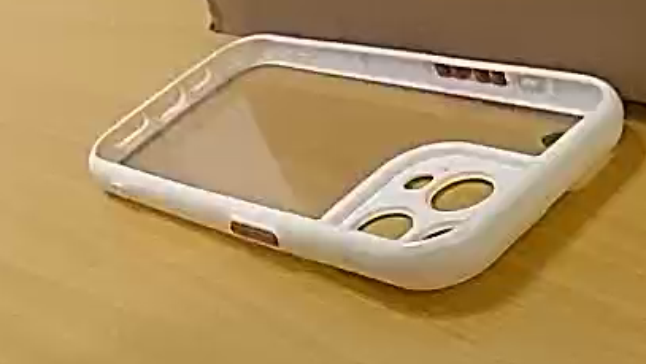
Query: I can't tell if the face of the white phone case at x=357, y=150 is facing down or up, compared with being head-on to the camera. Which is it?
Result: Up
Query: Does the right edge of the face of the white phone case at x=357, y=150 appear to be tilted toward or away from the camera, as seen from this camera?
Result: Toward the camera
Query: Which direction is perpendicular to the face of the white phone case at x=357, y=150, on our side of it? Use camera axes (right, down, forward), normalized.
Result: x=-0.33, y=-0.80, z=-0.51
